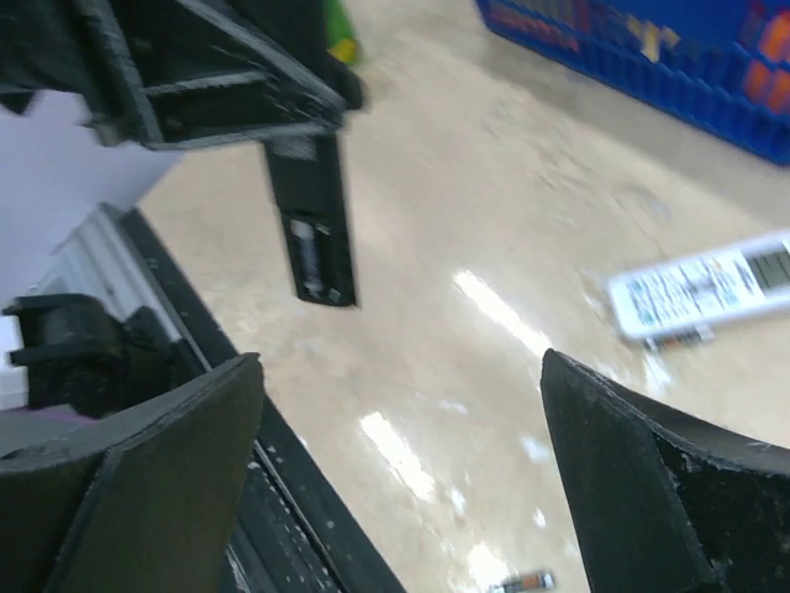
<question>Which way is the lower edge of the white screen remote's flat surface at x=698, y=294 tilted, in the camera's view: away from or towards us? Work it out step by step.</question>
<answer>Normal (right, down, forward): [-0.36, -0.36, -0.86]
Result: towards</answer>
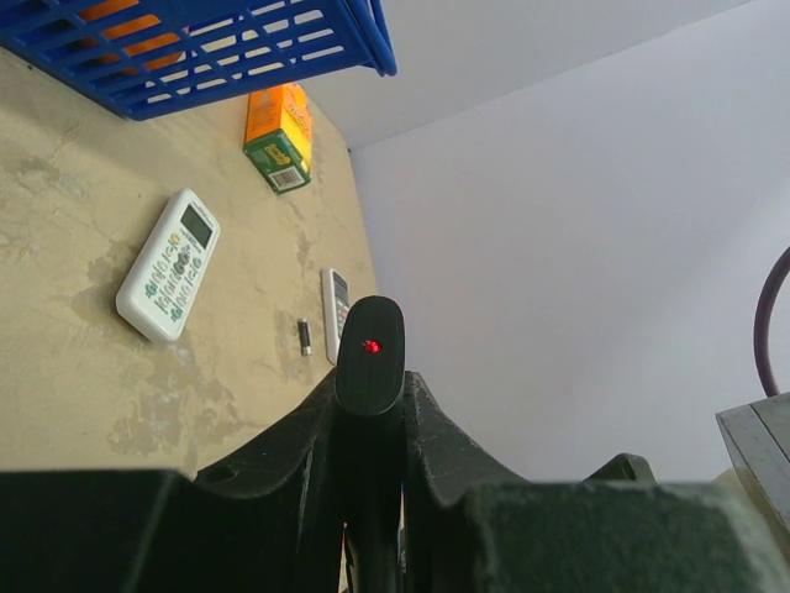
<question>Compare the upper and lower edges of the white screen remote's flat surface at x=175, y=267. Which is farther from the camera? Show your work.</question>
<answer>Normal (right, down, forward): [0.93, -0.27, -0.26]
Result: upper</answer>
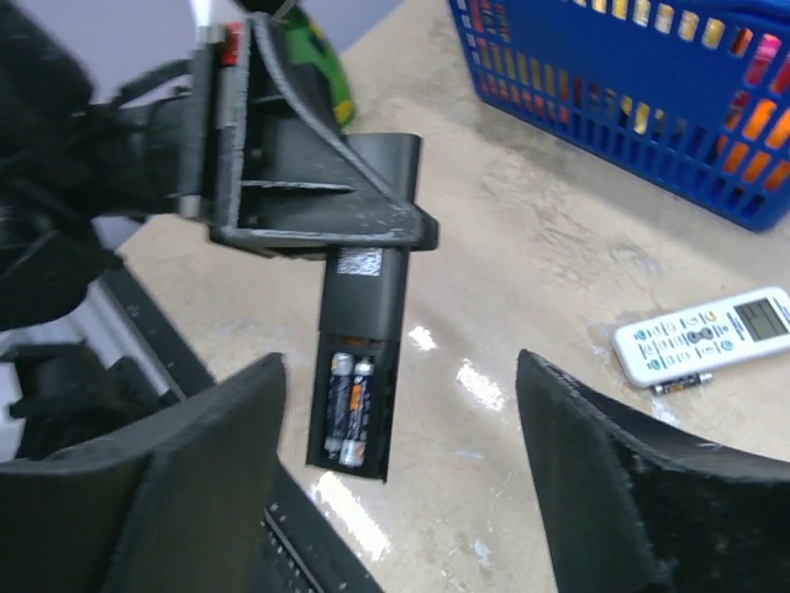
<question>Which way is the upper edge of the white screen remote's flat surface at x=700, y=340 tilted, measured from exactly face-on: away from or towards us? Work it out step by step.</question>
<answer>Normal (right, down, forward): [-0.25, -0.45, -0.86]
Result: away</answer>
